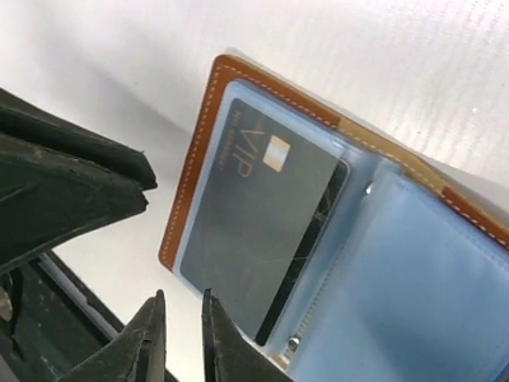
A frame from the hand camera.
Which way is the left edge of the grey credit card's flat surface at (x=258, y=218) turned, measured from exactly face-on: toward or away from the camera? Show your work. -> Normal (right, down, forward): [-0.64, 0.15, -0.76]
Result: Away from the camera.
